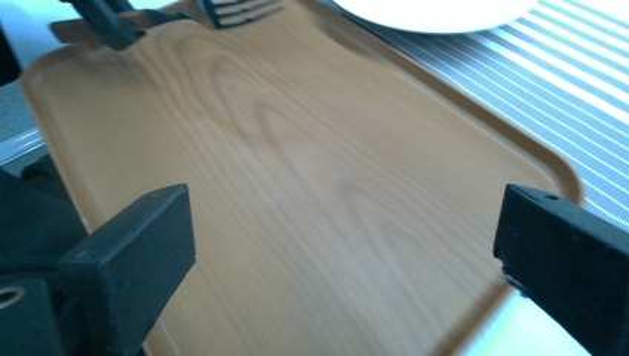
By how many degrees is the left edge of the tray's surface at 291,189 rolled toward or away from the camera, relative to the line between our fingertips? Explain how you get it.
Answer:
Normal (right, down, forward): (-0.02, -0.53, -0.85)
Line between the fingertips: (1.00, 0.01, 0.01)
Result: away by 2°
